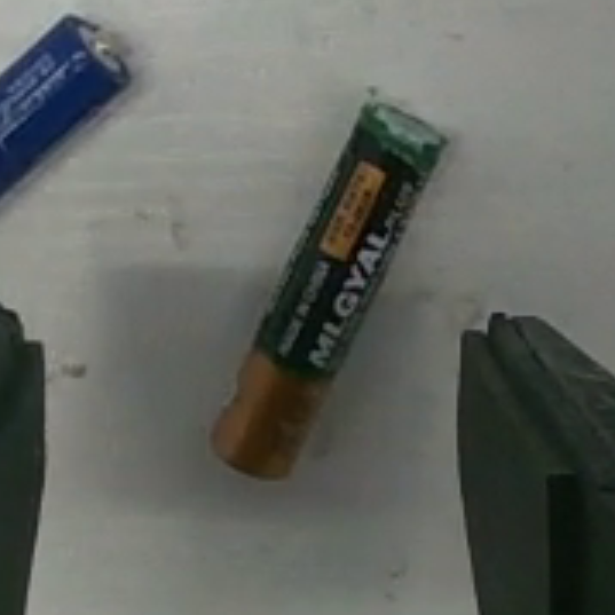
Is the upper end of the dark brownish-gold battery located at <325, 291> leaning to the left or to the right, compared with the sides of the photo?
to the right
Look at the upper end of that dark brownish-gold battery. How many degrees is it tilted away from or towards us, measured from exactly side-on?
19° towards us
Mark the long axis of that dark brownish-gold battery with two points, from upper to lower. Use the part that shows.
<408, 113> and <241, 472>
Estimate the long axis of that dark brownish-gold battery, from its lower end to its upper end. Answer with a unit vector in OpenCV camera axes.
[0.40, -0.86, -0.33]
